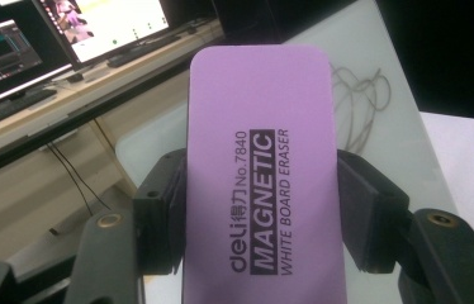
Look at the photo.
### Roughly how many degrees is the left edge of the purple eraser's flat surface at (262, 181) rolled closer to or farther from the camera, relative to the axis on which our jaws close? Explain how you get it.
Normal (right, down, forward): (0.01, -0.14, -0.99)
Line between the fingertips: (1.00, 0.00, 0.02)
Result: 0°

